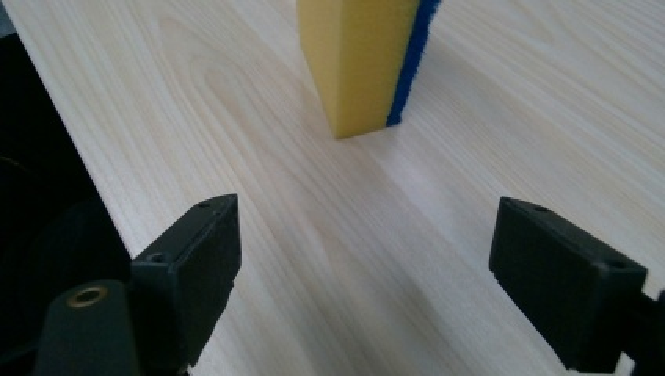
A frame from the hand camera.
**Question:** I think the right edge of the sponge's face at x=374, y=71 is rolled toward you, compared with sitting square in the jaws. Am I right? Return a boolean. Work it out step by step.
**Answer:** Normal (right, down, forward): x=0.24, y=0.87, z=-0.44
Line between the fingertips: x=1.00, y=0.01, z=0.01
Result: False

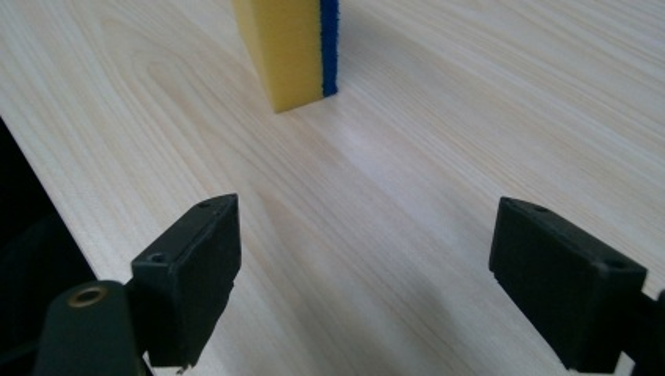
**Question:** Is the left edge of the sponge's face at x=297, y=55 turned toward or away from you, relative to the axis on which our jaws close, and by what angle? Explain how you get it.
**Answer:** Normal (right, down, forward): x=0.35, y=0.81, z=-0.46
Line between the fingertips: x=1.00, y=0.01, z=0.01
Result: 21 degrees toward.

